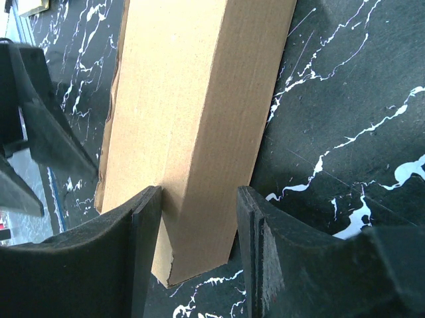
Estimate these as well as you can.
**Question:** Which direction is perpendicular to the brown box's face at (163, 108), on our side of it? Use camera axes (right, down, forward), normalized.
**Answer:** (-0.67, 0.01, -0.74)

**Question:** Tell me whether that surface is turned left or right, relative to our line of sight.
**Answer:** left

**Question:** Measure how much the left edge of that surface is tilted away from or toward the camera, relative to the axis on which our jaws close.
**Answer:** 44° away from the camera

